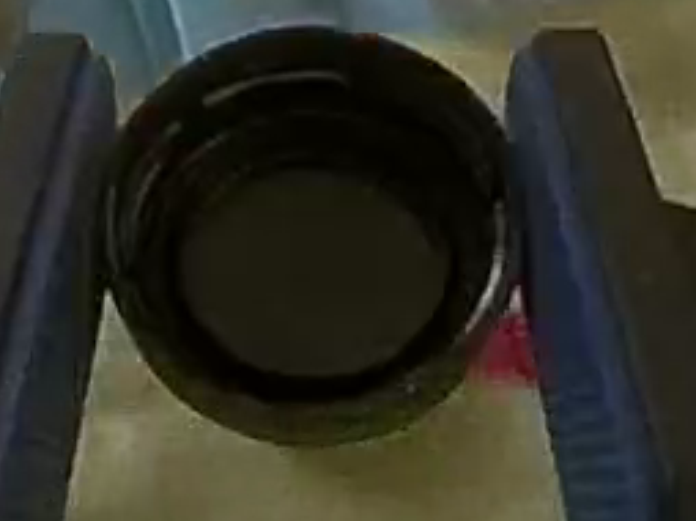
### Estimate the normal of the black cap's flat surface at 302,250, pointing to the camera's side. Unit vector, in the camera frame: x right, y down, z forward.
x=0.05, y=-0.09, z=-0.99

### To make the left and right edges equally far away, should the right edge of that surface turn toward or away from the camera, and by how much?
Turn it toward the camera by 1°.

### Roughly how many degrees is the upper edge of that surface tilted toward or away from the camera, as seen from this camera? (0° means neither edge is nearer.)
Away by 6°.

